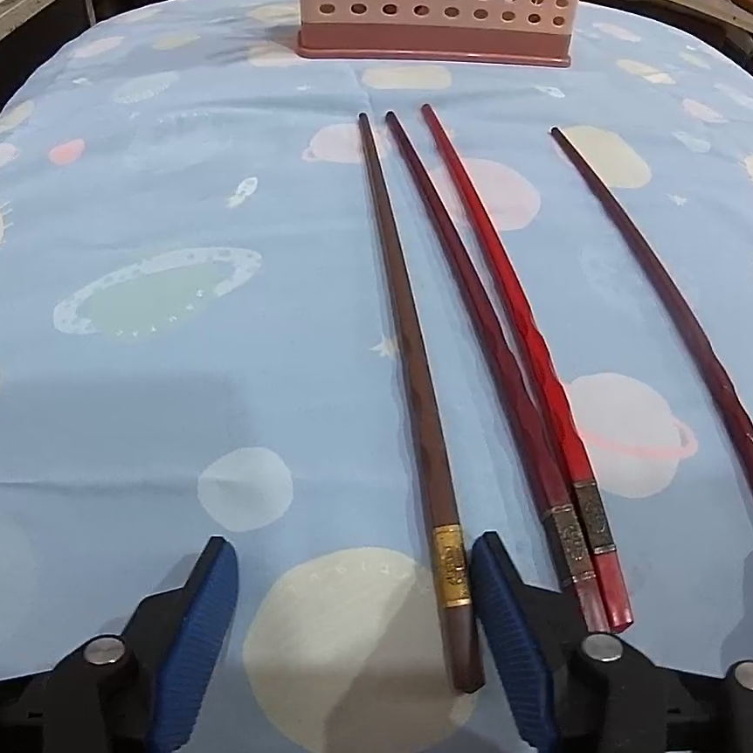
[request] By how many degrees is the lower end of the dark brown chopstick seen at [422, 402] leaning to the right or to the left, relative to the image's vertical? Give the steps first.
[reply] Ends: lower [468, 692]; upper [361, 113]
Result: 10° right
